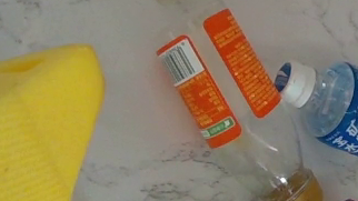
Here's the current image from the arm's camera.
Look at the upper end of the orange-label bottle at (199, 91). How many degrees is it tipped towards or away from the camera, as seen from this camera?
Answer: towards by 6°
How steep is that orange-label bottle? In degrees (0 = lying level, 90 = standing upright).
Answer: 7°
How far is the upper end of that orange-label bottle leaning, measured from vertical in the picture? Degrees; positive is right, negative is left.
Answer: -28
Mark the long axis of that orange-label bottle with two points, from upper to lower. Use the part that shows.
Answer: (172, 40) and (227, 144)
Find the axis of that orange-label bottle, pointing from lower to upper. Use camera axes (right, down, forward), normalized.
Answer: [-0.50, -0.86, -0.09]
